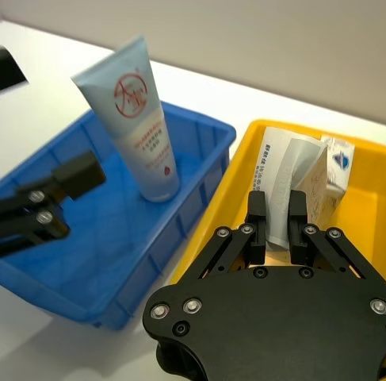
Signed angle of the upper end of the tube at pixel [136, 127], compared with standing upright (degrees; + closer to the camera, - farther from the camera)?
1
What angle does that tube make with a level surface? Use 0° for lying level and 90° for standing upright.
89 degrees
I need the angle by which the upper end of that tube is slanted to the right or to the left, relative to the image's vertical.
23 degrees left
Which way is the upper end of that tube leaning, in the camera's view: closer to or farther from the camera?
Closer
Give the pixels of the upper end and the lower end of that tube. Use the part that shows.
[101, 45] and [167, 199]
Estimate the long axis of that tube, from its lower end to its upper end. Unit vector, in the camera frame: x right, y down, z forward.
[-0.17, -0.58, -0.79]
